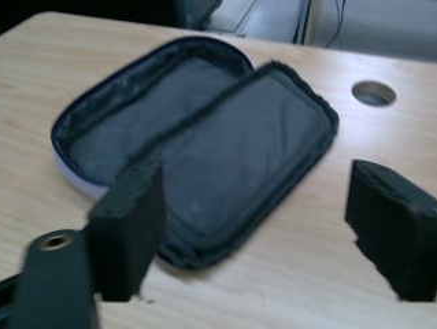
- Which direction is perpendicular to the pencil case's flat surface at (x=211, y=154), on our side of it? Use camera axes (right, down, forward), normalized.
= (-0.09, -0.62, -0.78)
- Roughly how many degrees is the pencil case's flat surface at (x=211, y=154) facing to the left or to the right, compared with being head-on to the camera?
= 8 degrees left
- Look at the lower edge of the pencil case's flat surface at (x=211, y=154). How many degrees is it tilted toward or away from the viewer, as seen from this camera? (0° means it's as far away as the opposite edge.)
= 41 degrees toward
